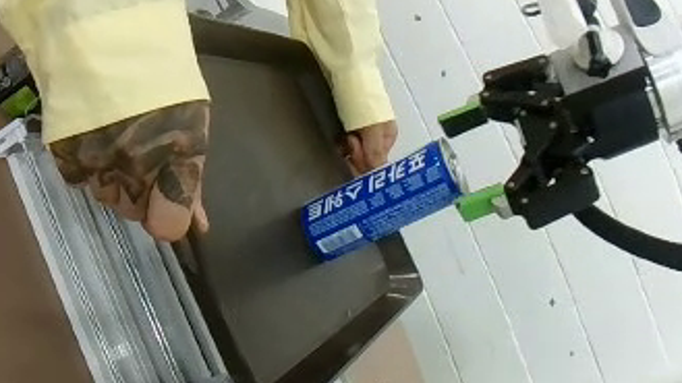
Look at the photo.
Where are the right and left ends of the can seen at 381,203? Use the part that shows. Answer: 458,168 and 304,237
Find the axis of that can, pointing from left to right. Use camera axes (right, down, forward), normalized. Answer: [0.86, -0.40, -0.32]
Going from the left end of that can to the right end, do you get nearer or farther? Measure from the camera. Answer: Nearer
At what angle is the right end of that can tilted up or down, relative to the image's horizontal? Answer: Up by 24 deg
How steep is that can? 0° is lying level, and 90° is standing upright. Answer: 88 deg
